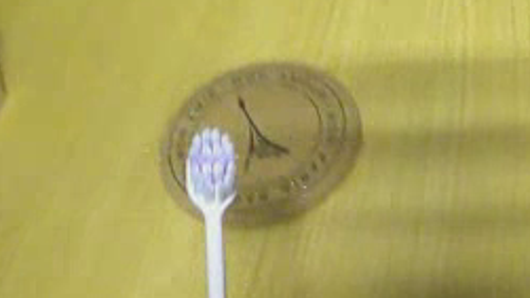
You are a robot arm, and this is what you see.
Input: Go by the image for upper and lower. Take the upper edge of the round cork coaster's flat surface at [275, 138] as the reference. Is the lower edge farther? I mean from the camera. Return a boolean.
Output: False
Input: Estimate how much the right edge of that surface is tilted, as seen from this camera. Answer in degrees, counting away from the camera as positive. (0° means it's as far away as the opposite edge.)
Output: -17
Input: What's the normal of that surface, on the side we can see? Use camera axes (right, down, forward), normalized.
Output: x=-0.26, y=-0.53, z=-0.80
